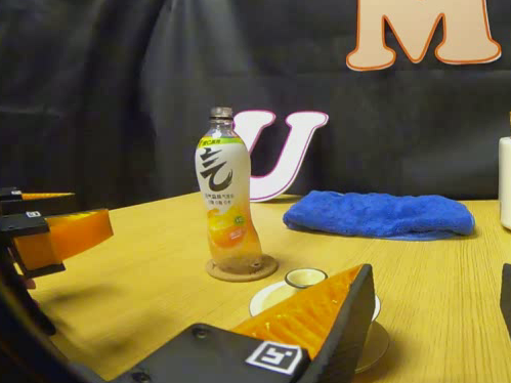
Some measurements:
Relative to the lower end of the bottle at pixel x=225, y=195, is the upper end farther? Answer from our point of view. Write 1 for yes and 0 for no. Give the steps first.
Ends: upper x=219, y=107; lower x=244, y=281
Axis, lower to upper (right, down, forward): x=-0.09, y=-0.98, z=-0.19
Result: 0

